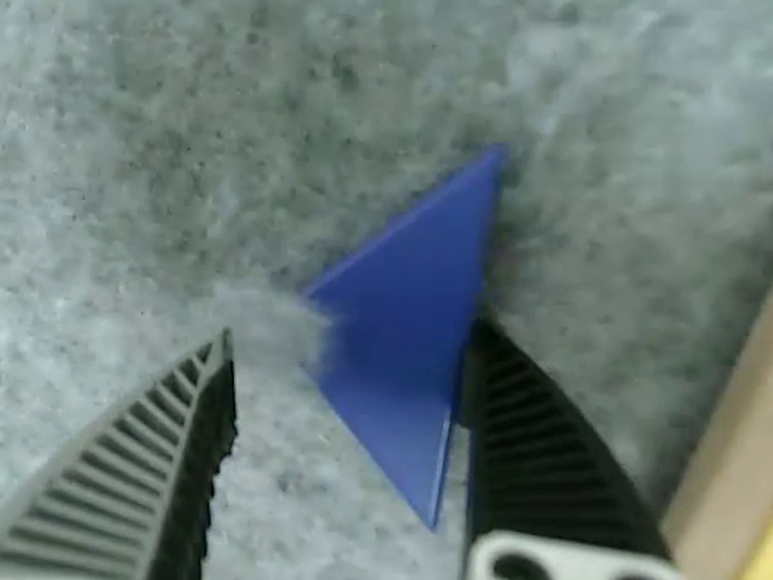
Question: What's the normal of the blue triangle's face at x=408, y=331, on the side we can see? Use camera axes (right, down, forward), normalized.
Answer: (-0.16, 0.18, -0.97)

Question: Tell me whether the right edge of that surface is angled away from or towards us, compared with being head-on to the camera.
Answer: Towards

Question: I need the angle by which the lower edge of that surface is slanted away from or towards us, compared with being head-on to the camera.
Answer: Away by 14°

